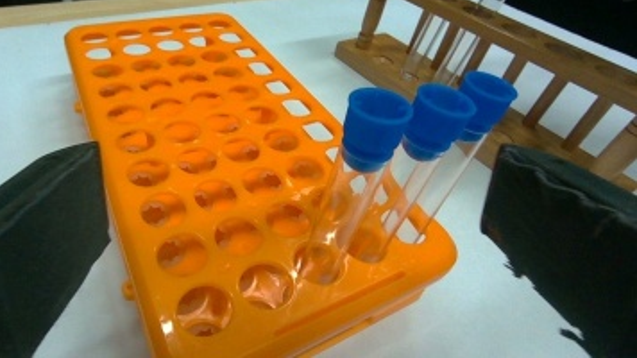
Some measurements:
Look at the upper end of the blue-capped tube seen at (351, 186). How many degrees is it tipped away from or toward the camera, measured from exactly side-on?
49 degrees toward
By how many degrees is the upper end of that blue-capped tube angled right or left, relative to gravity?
0 degrees
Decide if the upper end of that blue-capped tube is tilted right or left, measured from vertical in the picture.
right
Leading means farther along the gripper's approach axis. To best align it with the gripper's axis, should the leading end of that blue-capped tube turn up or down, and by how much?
turn it 65 degrees up
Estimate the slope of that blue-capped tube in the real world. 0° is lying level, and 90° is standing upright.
88 degrees
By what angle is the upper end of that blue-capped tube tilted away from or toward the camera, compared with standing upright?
2 degrees toward
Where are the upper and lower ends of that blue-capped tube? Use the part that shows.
(387, 90) and (313, 283)
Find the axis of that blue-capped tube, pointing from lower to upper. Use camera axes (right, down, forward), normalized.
(0.20, -0.67, -0.71)
